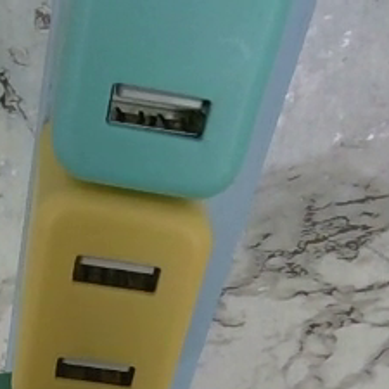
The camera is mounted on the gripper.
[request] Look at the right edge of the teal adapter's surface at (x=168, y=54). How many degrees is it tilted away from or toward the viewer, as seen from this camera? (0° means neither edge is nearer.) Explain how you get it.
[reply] Normal (right, down, forward): (0.09, 0.43, -0.90)
Result: away by 4°
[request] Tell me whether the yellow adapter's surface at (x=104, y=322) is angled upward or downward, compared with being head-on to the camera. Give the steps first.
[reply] Normal (right, down, forward): (0.10, 0.41, -0.91)
Result: down
